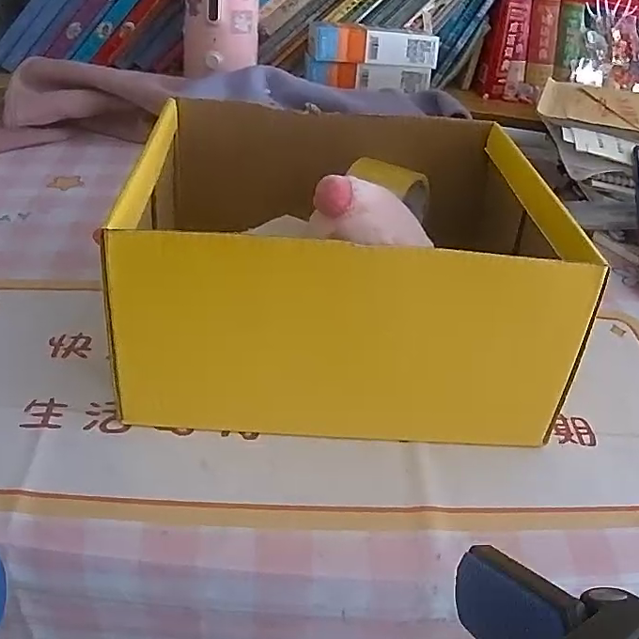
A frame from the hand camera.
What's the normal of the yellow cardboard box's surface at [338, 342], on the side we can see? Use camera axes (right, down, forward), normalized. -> [0.05, 0.58, -0.82]
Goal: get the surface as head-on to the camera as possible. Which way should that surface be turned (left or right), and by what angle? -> Turn it 5 deg left
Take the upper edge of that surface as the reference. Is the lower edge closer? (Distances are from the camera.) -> Nope
